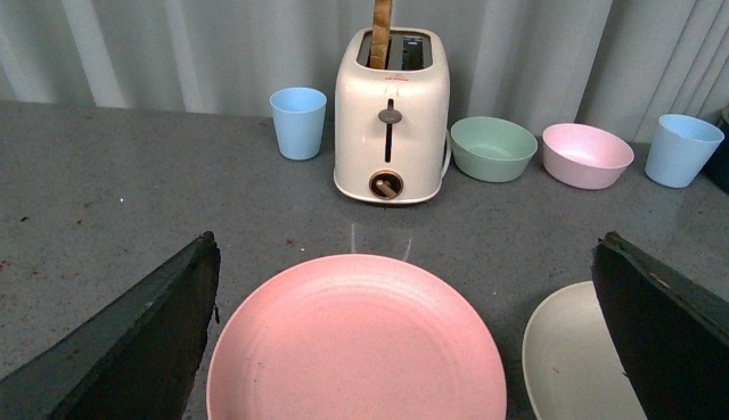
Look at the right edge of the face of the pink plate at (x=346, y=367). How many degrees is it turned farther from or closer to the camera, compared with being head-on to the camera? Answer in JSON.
{"direction": "farther", "degrees": 1}
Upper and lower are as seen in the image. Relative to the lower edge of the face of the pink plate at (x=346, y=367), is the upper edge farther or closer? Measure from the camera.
Farther.
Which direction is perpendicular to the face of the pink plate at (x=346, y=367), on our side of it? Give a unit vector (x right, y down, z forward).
(0.03, -0.79, -0.61)
